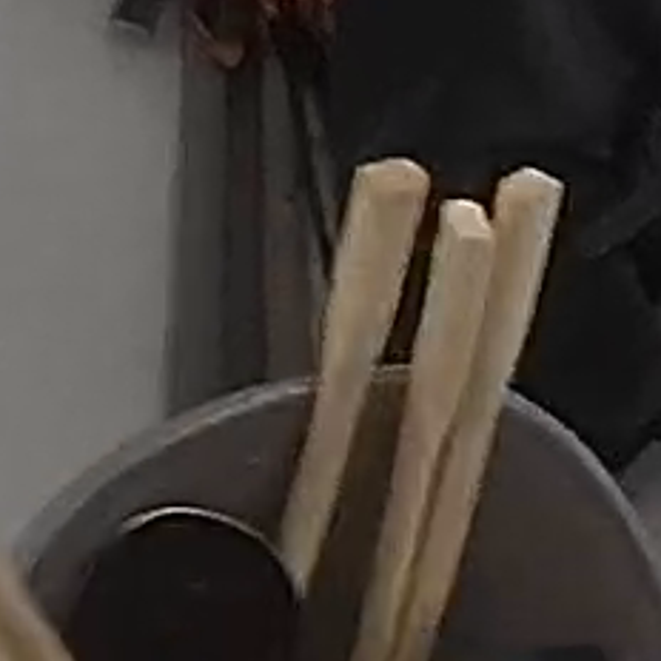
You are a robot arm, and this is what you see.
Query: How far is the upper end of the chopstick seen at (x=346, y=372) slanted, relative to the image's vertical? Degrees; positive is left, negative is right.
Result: -15
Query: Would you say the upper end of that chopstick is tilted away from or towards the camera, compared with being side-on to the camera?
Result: Towards.
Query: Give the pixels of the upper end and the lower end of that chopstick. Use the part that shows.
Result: (x=401, y=159) and (x=289, y=586)
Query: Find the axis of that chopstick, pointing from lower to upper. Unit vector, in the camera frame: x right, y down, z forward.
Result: x=0.19, y=-0.77, z=-0.60
